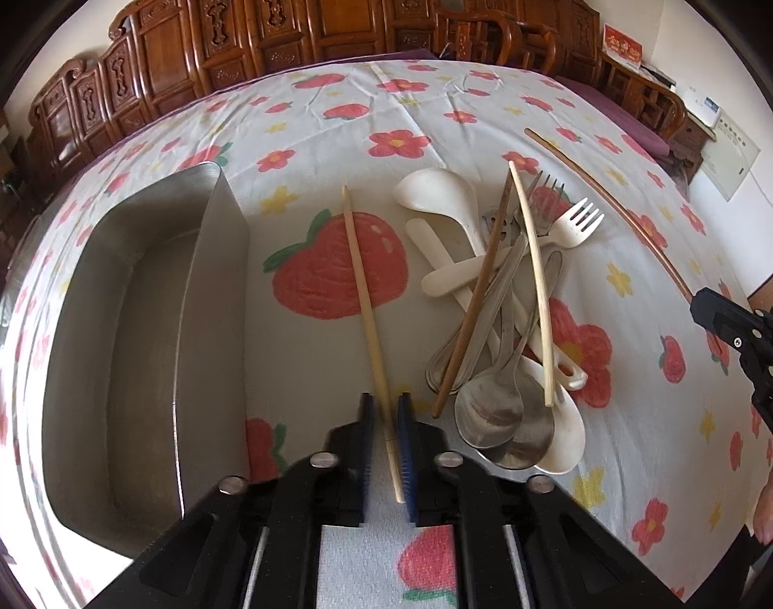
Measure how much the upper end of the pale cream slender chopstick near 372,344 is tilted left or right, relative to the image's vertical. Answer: left by 11 deg
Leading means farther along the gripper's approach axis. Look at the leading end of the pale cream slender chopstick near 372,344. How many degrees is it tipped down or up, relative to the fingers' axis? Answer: up by 50 deg
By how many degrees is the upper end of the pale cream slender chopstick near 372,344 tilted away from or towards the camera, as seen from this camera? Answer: away from the camera by 30 deg
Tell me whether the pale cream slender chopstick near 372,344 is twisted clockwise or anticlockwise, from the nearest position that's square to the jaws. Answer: anticlockwise
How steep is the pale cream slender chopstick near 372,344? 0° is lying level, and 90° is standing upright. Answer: 1 deg
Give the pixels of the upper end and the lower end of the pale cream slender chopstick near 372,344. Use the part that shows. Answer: 343,186 and 404,502
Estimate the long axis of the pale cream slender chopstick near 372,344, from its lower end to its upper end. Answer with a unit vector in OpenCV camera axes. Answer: [-0.19, -0.85, 0.48]
